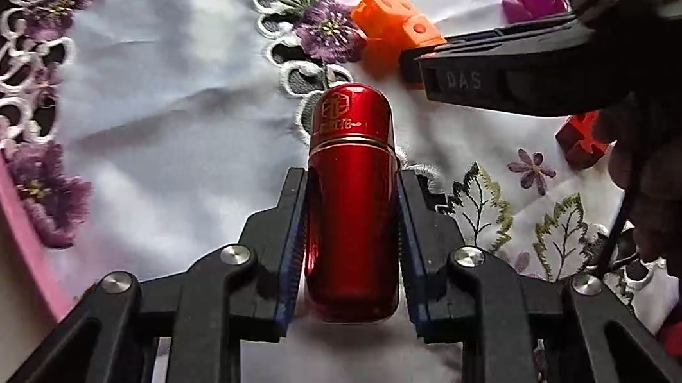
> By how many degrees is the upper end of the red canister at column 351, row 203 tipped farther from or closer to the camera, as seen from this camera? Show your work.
Ends: upper column 353, row 83; lower column 349, row 322
Axis, lower to upper (right, down, forward): x=0.03, y=-0.94, z=0.34
Result: farther by 20°
